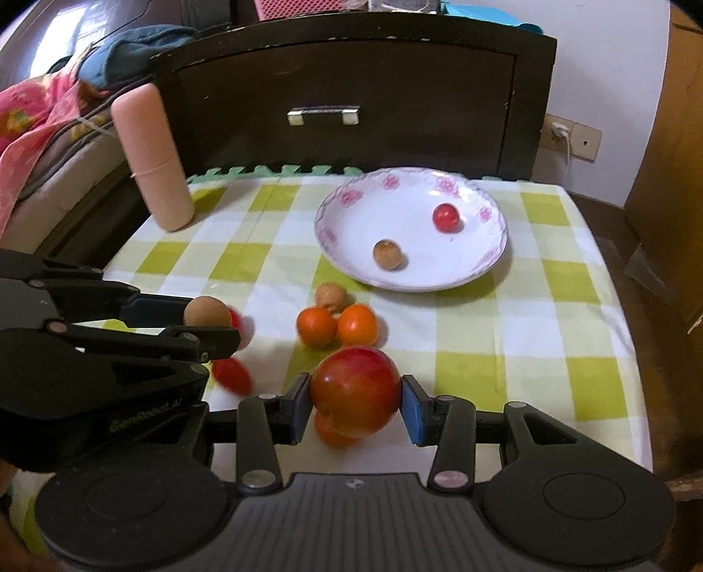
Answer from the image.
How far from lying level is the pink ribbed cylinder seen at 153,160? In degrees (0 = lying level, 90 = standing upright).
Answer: 84 degrees
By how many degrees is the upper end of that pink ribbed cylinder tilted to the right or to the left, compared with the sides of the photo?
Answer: Left by 18 degrees
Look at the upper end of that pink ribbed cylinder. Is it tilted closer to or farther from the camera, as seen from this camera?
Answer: Closer
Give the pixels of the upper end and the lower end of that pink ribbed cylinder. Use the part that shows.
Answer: 133,89 and 178,230
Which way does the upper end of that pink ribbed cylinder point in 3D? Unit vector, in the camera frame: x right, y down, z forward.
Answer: x=-0.01, y=-0.69, z=-0.72
